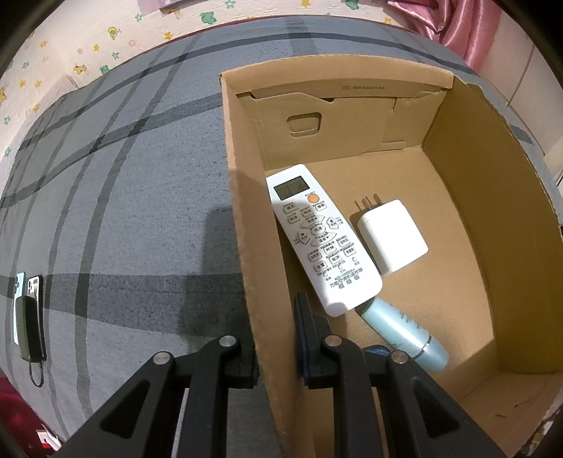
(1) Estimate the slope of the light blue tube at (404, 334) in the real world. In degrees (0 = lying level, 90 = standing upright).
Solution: 5°.
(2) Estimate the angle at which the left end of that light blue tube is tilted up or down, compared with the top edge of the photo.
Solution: Up by 38°.
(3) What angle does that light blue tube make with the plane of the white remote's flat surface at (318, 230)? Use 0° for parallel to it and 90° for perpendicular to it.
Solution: 1°.
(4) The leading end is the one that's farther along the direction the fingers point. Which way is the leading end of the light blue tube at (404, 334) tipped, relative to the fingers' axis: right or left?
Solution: Left.
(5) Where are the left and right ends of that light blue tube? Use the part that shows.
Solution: (361, 301) and (445, 367)
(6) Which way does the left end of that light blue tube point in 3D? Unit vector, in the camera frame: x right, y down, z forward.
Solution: [-0.74, -0.54, 0.41]
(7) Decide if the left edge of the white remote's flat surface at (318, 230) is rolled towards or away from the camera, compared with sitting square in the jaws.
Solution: Away from the camera.
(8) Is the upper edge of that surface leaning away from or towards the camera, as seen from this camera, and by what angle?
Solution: Away from the camera by 28°.
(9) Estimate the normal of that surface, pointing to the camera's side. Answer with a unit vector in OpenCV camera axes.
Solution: [-0.15, -0.48, -0.86]
